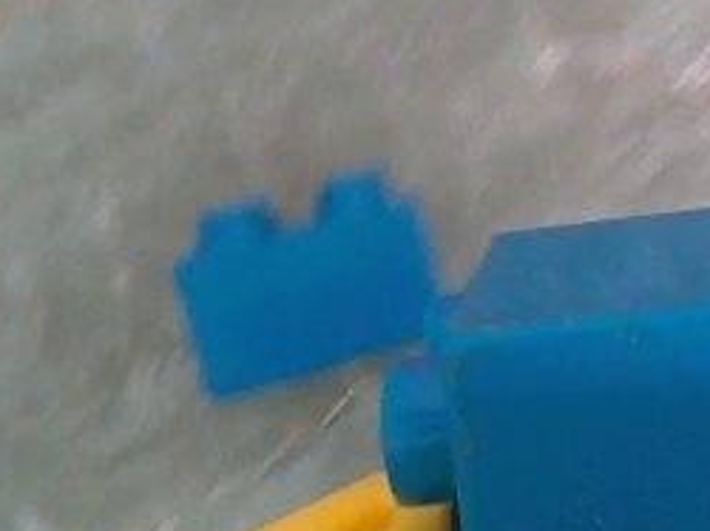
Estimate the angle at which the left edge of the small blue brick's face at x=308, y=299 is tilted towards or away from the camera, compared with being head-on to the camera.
7° away.

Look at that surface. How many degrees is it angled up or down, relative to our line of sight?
5° up.

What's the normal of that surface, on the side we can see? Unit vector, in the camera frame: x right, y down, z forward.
(-0.08, -0.12, -0.99)

